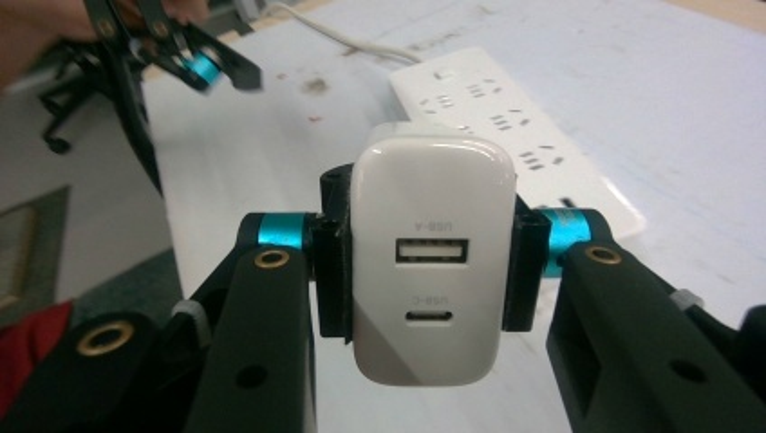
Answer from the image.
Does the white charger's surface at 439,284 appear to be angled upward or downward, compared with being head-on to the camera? down
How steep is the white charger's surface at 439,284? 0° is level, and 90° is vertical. 53 degrees
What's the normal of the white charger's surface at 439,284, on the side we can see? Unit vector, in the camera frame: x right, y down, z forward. (-0.03, 0.24, -0.97)
